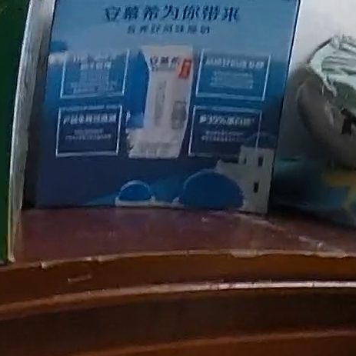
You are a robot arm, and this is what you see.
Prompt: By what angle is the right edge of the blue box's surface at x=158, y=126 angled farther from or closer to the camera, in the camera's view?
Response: Closer by 9°.

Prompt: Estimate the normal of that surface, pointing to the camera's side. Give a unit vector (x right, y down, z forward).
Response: (-0.13, 0.04, -0.99)

